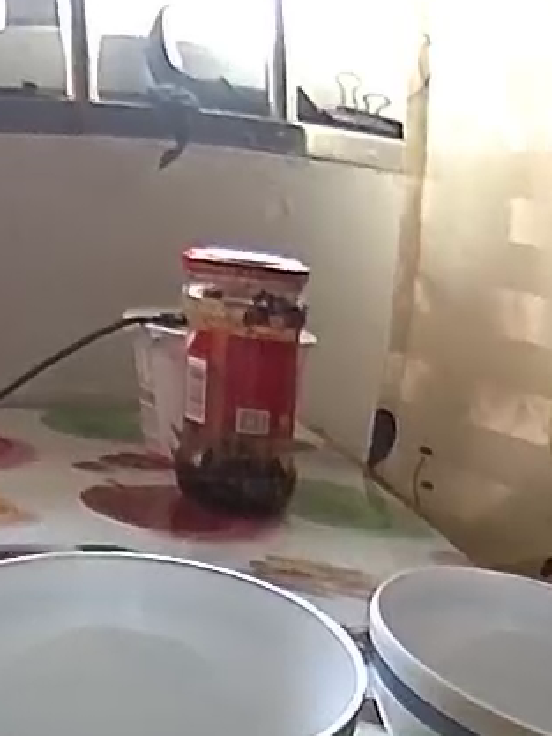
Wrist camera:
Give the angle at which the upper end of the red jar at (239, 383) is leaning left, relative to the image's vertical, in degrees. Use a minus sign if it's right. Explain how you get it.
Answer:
Ends: upper (246, 249); lower (229, 516)
Result: -4
